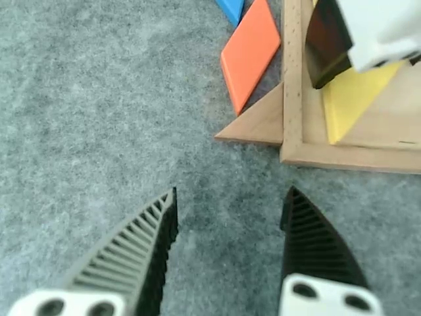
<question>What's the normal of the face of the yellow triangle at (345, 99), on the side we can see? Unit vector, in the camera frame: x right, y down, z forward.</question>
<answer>(-0.98, 0.09, -0.20)</answer>
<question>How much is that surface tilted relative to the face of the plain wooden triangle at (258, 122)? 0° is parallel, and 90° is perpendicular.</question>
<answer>82°</answer>
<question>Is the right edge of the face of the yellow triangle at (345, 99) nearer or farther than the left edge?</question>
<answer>nearer</answer>
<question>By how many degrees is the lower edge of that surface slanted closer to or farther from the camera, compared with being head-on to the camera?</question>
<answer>2° farther from the camera</answer>
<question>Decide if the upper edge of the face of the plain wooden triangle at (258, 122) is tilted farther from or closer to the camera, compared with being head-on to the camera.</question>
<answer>farther from the camera</answer>
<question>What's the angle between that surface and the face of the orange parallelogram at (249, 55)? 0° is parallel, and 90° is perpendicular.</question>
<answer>3°</answer>
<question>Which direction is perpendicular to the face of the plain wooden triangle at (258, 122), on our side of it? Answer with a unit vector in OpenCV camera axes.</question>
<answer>(0.04, -0.18, -0.98)</answer>
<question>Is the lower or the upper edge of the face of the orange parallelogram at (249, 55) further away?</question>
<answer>the upper edge</answer>
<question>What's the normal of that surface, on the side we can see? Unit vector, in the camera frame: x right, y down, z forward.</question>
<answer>(0.00, -0.15, -0.99)</answer>
